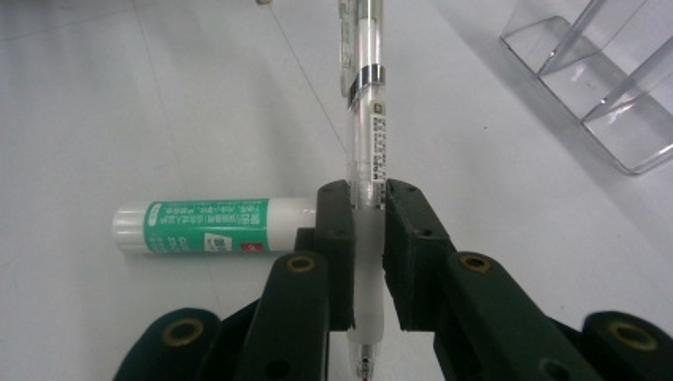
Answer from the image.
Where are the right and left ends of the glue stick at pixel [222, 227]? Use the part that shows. [316, 224] and [113, 229]
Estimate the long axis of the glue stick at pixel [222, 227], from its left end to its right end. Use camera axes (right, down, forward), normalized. [1.00, -0.03, 0.02]
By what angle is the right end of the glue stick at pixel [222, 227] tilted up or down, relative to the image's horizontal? 2° up
